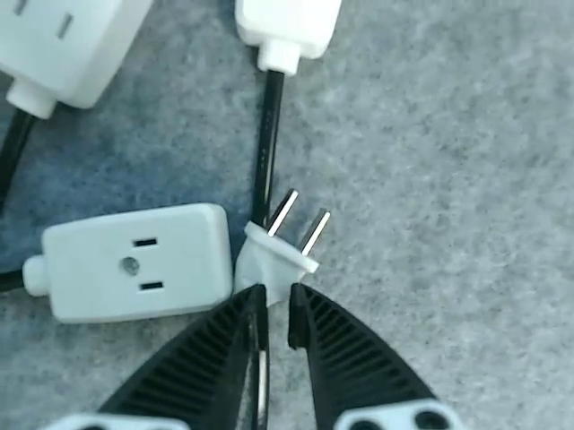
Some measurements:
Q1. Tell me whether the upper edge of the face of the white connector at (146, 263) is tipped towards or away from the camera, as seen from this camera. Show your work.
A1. Normal (right, down, forward): x=0.02, y=0.10, z=-0.99
Result: towards the camera

